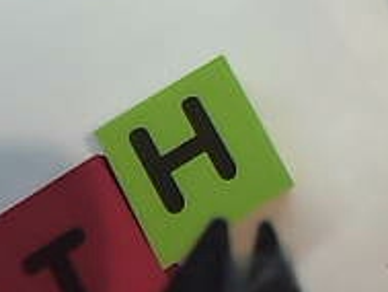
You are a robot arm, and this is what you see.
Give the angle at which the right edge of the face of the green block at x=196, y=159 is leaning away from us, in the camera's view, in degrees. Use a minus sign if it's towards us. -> -4
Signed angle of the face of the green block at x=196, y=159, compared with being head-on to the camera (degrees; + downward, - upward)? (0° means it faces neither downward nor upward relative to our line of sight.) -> -3
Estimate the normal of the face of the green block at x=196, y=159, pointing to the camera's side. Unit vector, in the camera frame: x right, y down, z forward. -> x=-0.07, y=-0.06, z=-1.00
